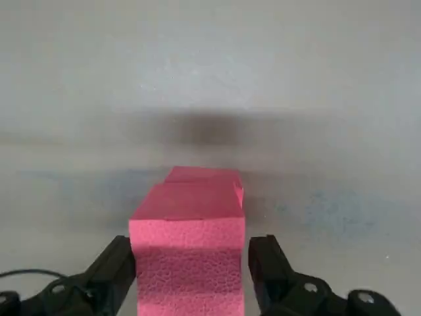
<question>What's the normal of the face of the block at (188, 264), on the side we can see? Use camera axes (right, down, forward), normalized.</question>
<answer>[0.01, 0.17, -0.99]</answer>
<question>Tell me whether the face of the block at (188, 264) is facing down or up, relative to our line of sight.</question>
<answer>down</answer>
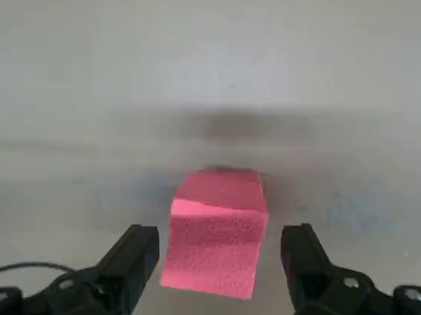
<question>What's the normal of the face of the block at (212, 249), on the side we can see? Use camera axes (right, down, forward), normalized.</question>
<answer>[-0.11, 0.12, -0.99]</answer>
